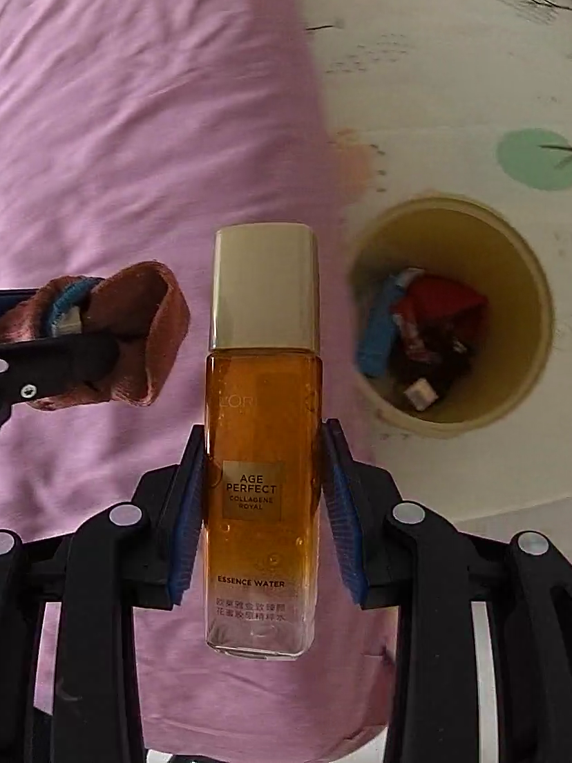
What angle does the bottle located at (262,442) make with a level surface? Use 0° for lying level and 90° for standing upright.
5 degrees
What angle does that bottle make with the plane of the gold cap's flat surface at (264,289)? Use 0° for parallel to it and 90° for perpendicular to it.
2 degrees
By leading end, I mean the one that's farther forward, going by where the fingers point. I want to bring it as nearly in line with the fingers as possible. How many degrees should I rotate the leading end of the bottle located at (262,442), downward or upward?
Turn it down by 62 degrees
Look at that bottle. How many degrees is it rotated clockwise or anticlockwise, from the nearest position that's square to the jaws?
0 degrees
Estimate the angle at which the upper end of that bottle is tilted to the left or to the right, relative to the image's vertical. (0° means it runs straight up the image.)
0 degrees
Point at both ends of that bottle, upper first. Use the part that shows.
(261,223) and (263,658)
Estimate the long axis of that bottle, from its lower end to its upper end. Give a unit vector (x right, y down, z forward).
(-0.01, -0.99, 0.10)
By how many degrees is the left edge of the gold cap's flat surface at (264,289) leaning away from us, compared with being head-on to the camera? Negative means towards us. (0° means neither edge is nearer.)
6
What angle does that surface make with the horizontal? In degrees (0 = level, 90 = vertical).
7 degrees
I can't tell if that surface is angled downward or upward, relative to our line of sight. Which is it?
Up
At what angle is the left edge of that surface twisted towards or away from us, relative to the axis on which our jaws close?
Away by 6 degrees
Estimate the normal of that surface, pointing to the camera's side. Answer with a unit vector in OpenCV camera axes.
(-0.04, -0.07, -1.00)
